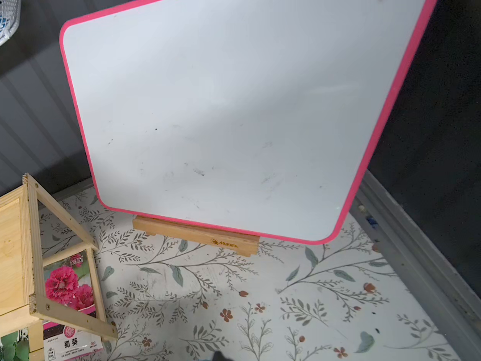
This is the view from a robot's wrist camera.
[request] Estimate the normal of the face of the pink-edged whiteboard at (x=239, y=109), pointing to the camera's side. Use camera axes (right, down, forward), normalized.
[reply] (-0.12, 0.48, -0.87)
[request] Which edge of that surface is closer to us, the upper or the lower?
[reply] Upper
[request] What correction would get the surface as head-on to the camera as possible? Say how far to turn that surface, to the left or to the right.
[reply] Turn it right by 7°
